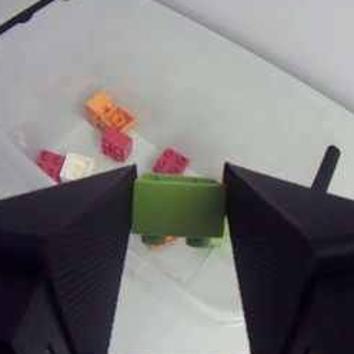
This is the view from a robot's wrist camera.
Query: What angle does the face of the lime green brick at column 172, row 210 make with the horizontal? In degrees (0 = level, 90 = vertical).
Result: 38 degrees
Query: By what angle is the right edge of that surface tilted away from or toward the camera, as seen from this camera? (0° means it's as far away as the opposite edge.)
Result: 0 degrees
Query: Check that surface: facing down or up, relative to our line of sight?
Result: down
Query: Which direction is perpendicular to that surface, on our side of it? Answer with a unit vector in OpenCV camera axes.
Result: [0.01, 0.23, -0.97]
